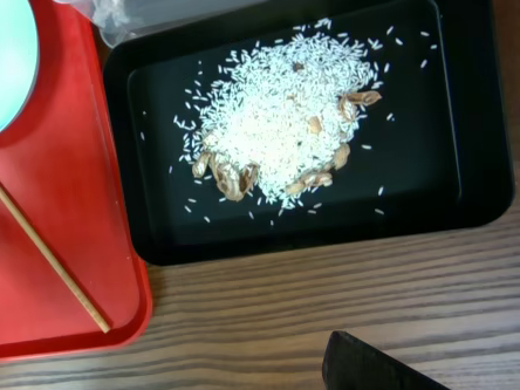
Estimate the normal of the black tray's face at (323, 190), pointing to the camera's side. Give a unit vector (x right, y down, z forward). (0.05, 0.06, -1.00)
